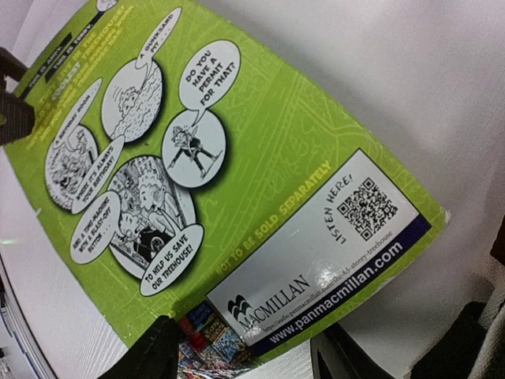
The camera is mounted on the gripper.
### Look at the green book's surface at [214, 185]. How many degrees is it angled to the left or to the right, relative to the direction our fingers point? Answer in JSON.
{"direction": "left", "degrees": 21}

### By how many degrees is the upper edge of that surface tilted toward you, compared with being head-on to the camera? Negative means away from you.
-1

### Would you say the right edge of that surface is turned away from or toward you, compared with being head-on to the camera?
toward

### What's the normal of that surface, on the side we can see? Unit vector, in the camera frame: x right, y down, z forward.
[-0.31, -0.01, -0.95]

